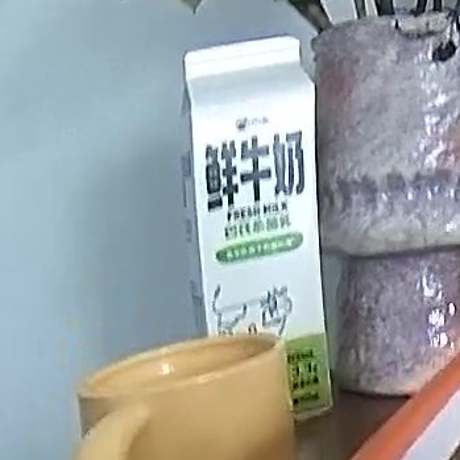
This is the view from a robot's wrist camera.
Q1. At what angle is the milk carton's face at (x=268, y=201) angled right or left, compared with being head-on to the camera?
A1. right by 11 degrees

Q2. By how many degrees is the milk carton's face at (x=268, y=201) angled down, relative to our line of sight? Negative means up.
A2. 0

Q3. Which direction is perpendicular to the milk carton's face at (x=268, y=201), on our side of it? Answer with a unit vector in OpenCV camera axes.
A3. (0.15, 0.02, -0.99)

